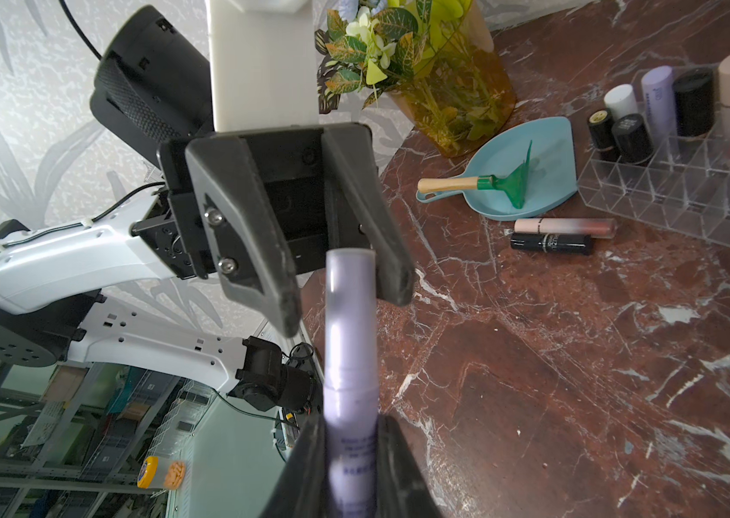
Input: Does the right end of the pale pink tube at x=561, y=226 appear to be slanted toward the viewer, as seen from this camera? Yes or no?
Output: yes
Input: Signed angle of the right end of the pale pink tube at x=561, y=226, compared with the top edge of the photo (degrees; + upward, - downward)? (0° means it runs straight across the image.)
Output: -1
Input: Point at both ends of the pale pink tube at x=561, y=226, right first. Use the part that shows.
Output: x=617, y=227 and x=514, y=225
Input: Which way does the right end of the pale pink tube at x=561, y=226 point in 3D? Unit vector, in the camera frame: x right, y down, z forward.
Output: (0.63, 0.10, -0.77)
